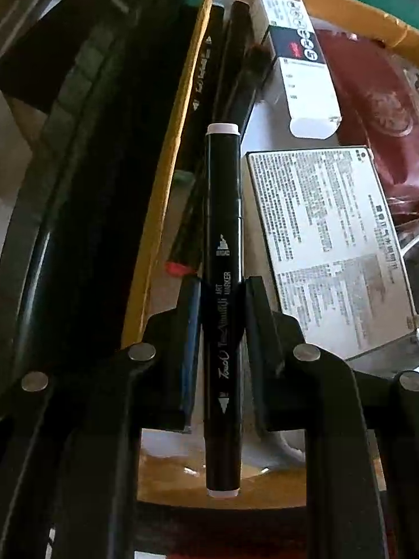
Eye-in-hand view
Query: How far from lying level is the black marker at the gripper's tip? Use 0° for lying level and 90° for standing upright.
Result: 6 deg
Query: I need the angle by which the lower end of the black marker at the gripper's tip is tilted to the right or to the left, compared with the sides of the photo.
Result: 0 deg
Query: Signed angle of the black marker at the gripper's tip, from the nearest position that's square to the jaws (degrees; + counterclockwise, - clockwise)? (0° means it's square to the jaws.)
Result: 0
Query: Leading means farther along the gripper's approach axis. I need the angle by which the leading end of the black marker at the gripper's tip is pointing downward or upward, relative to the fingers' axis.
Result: 62 deg upward
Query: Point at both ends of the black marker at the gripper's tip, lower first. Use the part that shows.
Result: x=222, y=496 and x=223, y=122
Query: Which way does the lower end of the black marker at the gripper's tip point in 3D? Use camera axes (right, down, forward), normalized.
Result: x=-0.01, y=1.00, z=-0.02
